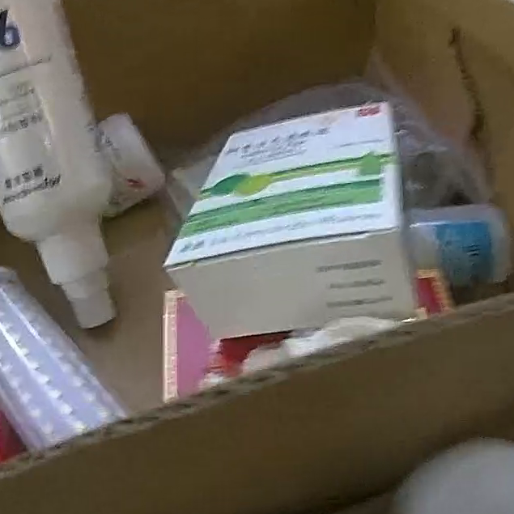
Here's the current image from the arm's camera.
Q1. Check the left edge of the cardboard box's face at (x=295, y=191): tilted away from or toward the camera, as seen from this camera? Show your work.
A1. Normal (right, down, forward): [-0.28, -0.77, -0.57]
Result: Away

